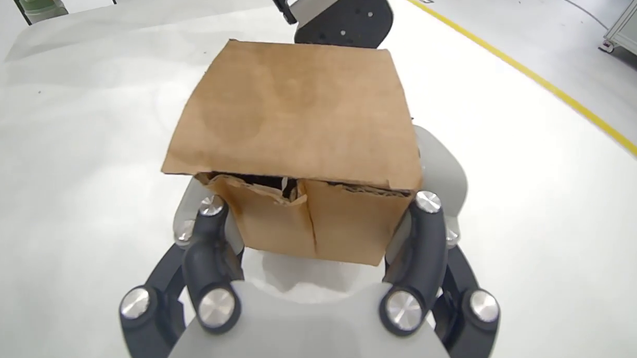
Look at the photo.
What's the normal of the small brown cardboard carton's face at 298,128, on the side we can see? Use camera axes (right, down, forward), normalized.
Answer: [0.00, -0.47, -0.88]
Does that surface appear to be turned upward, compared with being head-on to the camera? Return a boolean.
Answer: True
